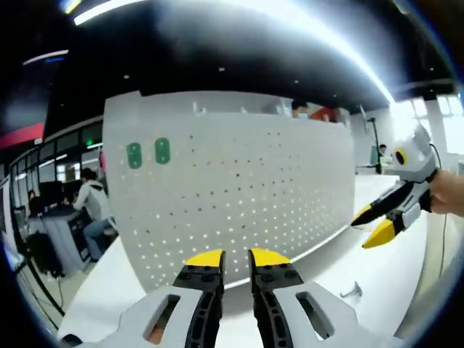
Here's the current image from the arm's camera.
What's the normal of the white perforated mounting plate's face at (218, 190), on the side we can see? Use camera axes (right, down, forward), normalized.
x=0.33, y=0.03, z=-0.94

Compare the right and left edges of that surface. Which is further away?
The right edge

